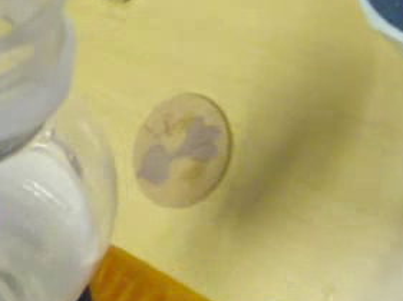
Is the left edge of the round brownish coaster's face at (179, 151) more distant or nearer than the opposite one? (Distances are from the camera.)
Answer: more distant
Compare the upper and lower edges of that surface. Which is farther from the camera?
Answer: upper
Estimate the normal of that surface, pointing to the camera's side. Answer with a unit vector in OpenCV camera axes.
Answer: [-0.60, -0.11, -0.79]
